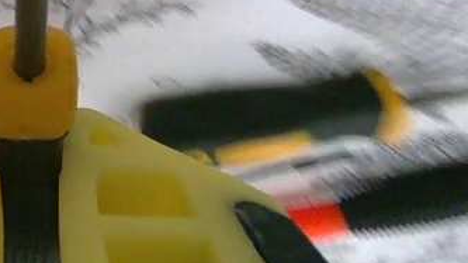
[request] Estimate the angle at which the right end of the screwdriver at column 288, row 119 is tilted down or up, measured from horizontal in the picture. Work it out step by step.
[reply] Ends: right column 467, row 99; left column 142, row 136
Result: Up by 7 deg
